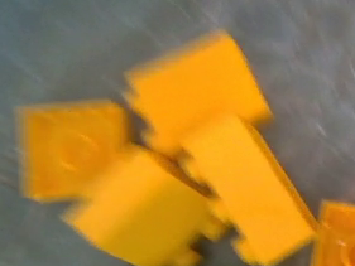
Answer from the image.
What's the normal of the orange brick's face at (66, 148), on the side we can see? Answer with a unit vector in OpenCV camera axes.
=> [-0.31, -0.14, -0.94]
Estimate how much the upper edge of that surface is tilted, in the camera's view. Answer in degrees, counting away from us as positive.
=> 7
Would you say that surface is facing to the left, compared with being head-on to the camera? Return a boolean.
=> true
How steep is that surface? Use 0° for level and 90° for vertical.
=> 2 degrees
